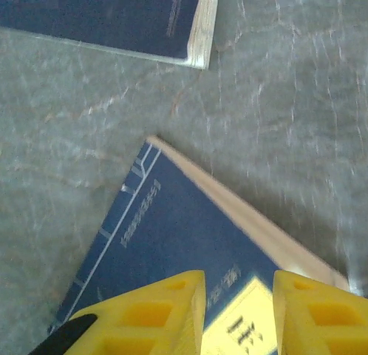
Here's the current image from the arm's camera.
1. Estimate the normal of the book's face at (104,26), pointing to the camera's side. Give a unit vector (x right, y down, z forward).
x=-0.50, y=0.23, z=-0.83
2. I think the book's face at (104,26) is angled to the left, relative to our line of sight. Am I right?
Yes.
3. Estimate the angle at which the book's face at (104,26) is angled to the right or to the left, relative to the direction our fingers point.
20° left.
